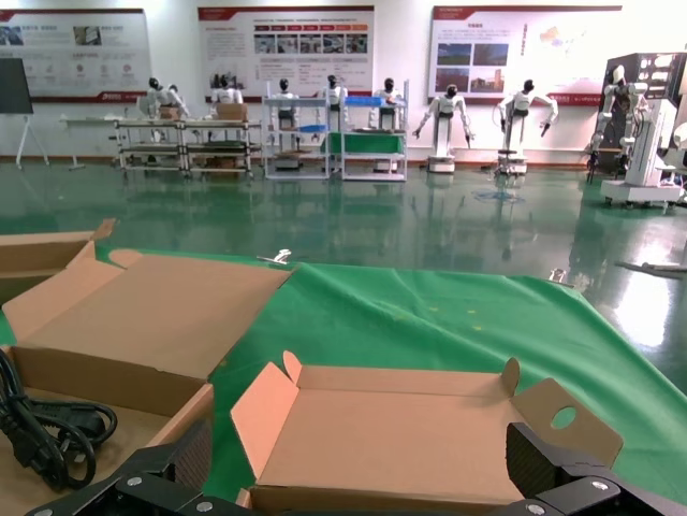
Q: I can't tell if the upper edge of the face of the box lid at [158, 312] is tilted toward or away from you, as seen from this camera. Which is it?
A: away
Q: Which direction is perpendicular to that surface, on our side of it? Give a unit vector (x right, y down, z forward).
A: [0.04, -0.91, -0.41]
